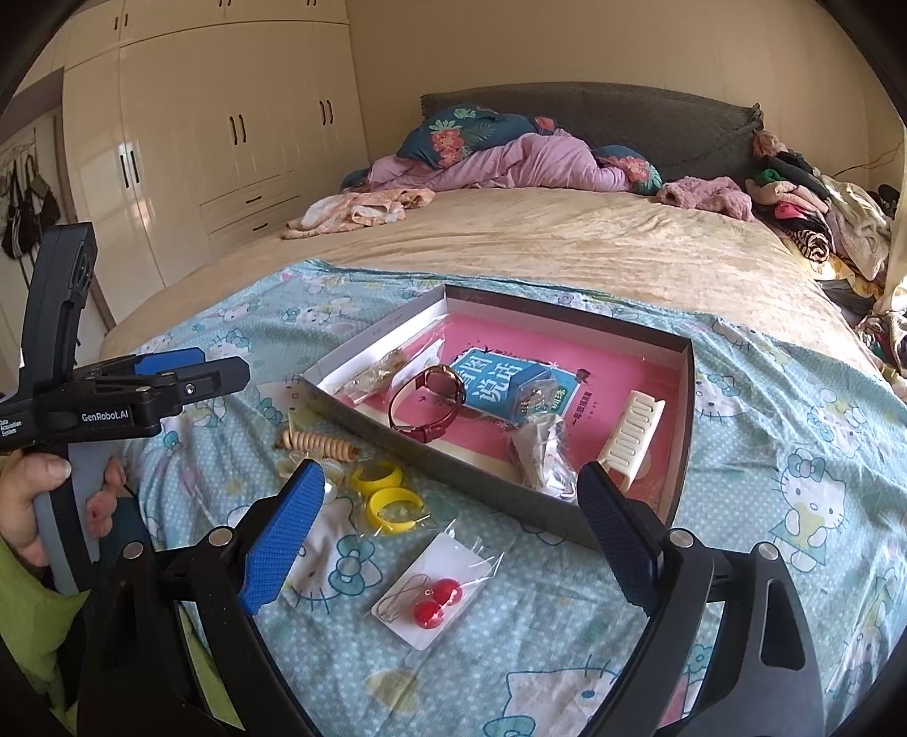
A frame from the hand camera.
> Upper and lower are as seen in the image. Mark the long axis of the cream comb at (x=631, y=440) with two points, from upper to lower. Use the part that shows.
(x=651, y=394) and (x=608, y=484)
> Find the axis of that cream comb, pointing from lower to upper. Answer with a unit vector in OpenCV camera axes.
[0.63, -0.60, 0.49]
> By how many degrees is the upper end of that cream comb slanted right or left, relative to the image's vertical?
right by 26 degrees
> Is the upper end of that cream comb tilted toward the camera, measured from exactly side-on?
no
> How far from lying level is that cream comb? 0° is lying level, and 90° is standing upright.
7 degrees
